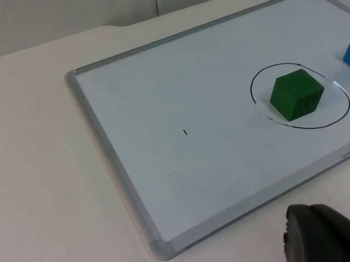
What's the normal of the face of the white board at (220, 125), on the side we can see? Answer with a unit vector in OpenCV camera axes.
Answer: [-0.05, -0.66, -0.75]
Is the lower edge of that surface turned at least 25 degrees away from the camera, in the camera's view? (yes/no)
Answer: No
